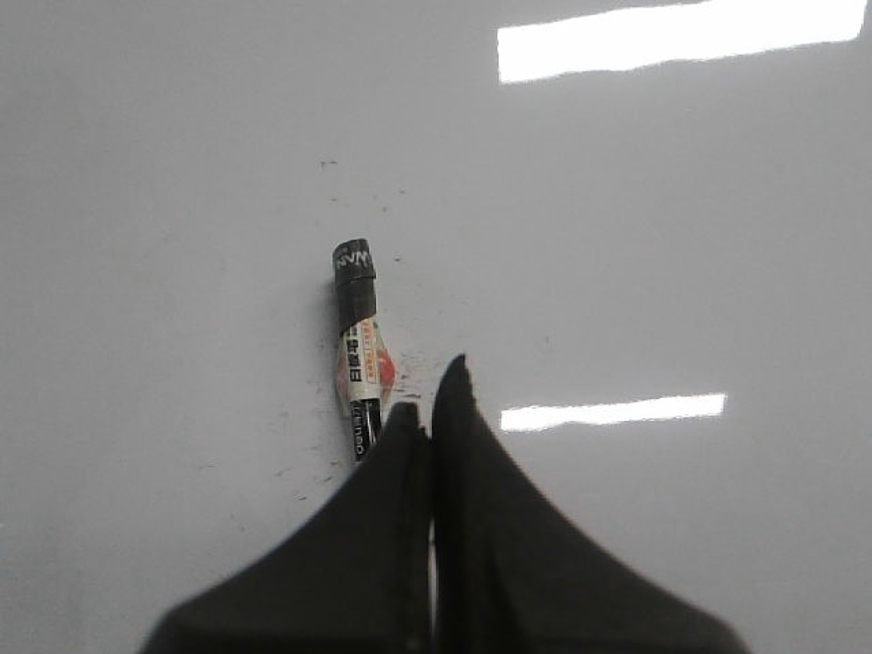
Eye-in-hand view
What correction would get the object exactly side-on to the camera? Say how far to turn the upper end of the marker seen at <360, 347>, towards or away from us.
turn it 7 degrees towards us
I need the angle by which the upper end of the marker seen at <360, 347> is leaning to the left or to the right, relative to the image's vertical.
5 degrees left
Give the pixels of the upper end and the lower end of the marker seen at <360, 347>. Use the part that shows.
<351, 239> and <369, 458>
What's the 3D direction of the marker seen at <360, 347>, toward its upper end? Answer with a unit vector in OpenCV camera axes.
x=-0.10, y=-0.98, z=0.14
